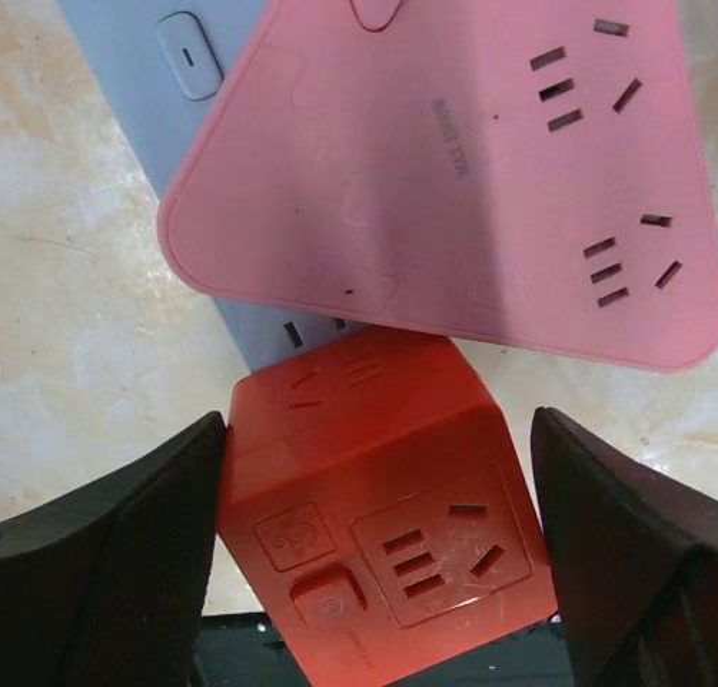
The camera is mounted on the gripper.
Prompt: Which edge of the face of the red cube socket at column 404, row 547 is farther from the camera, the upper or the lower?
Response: The lower edge.

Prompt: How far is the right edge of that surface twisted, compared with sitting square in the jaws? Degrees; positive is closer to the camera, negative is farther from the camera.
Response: -9

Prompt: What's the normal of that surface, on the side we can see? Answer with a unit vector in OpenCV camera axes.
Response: x=0.11, y=0.24, z=-0.96

